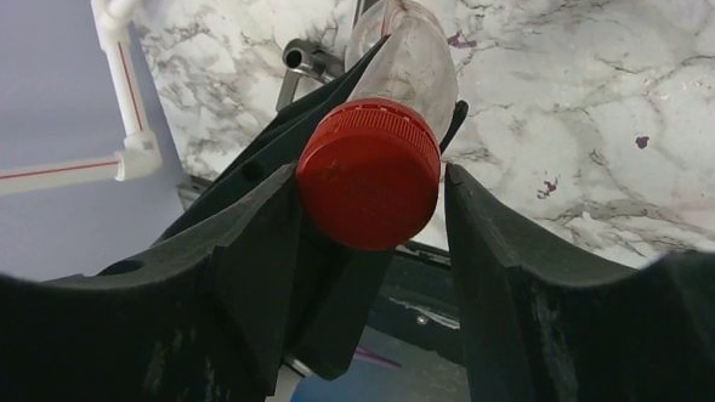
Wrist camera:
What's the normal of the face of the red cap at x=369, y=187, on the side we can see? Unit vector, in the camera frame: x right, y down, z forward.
x=-0.19, y=0.52, z=-0.83
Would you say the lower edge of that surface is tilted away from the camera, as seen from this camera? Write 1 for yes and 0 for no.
1
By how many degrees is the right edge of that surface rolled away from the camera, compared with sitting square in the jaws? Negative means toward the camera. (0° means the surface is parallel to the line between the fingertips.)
-7
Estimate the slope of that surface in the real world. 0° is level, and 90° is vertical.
29 degrees
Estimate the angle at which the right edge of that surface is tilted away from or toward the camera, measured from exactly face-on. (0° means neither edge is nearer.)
11 degrees toward
